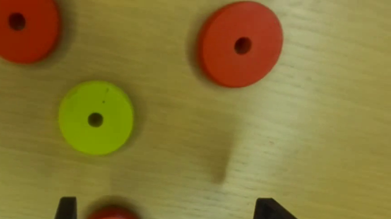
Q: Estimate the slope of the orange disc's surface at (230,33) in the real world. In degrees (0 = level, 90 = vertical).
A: 1 degree.
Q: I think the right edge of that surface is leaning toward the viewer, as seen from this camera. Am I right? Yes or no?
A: No.
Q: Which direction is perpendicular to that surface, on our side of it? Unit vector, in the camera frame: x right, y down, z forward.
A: (0.23, 0.22, -0.95)
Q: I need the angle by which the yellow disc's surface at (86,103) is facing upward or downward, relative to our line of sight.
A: 13 degrees downward.
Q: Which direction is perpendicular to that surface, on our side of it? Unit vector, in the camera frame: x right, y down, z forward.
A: (0.22, 0.24, -0.95)
